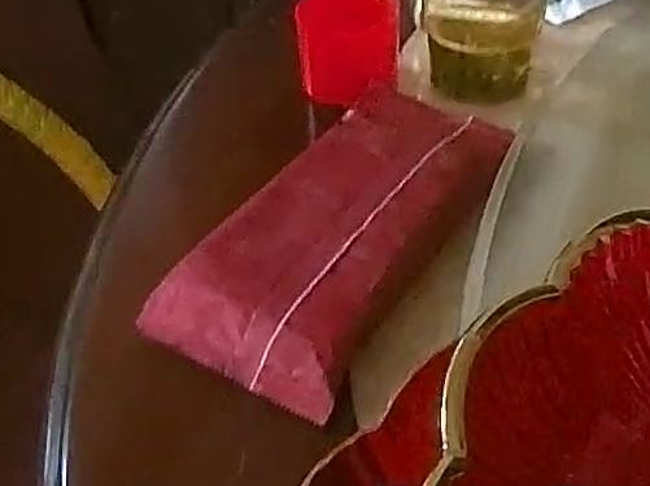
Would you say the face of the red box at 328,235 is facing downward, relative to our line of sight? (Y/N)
N

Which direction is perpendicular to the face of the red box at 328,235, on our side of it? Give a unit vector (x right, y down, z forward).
(-0.04, -0.73, -0.68)

